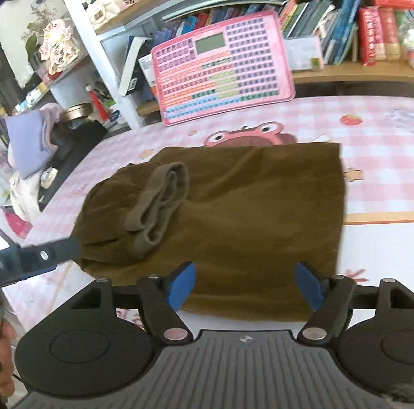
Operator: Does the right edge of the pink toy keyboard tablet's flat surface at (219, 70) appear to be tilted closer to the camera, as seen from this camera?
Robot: yes
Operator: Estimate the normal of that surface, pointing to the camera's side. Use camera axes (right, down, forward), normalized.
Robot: x=-0.39, y=0.37, z=-0.84
